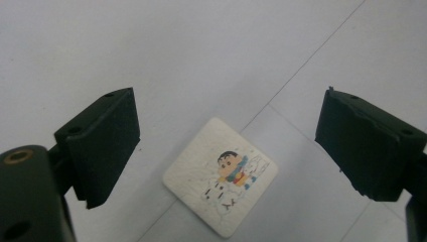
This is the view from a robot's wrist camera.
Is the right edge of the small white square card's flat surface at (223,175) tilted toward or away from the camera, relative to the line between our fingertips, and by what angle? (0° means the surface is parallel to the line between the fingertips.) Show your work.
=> Normal (right, down, forward): x=-0.03, y=-0.22, z=-0.98
Line between the fingertips: x=1.00, y=0.00, z=0.00
Result: Toward by 1 degree
